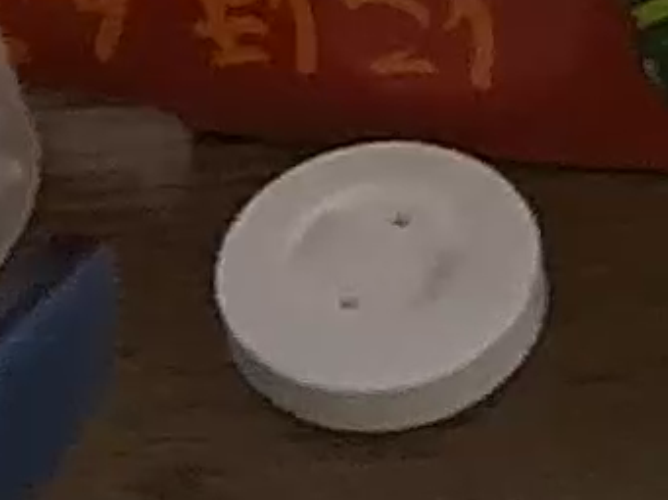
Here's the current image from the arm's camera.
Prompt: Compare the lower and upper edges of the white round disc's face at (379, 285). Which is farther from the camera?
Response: upper

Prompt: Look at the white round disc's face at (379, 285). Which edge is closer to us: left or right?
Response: right

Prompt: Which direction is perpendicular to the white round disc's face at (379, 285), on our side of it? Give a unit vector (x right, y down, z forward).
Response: x=-0.17, y=-0.61, z=-0.78

